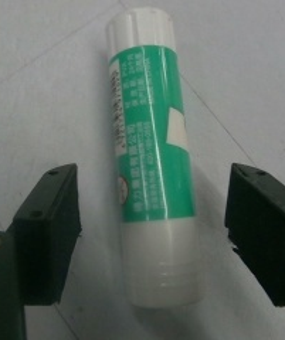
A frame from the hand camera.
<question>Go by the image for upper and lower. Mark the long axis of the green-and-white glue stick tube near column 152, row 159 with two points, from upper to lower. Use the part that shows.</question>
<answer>column 139, row 8 and column 165, row 307</answer>
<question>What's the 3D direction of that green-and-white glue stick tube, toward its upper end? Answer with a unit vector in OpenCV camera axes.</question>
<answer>(-0.08, -0.99, 0.11)</answer>
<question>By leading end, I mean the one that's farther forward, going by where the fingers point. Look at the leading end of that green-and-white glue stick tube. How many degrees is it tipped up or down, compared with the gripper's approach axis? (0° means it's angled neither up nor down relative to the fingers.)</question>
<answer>66 degrees up.</answer>
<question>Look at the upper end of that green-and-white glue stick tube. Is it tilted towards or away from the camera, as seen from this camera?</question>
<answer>Away from the camera.</answer>
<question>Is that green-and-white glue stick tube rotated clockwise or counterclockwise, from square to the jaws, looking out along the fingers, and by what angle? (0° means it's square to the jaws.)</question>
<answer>5 degrees counterclockwise.</answer>
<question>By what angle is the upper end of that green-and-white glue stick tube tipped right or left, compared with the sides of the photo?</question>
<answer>5 degrees left.</answer>
